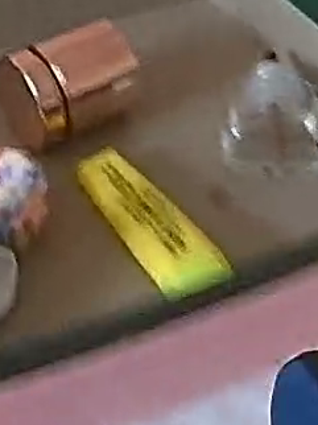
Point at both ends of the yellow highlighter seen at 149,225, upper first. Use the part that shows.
84,156 and 214,294
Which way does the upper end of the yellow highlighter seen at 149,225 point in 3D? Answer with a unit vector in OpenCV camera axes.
[-0.55, -0.55, 0.63]
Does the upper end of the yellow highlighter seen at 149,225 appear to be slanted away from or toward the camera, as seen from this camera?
away
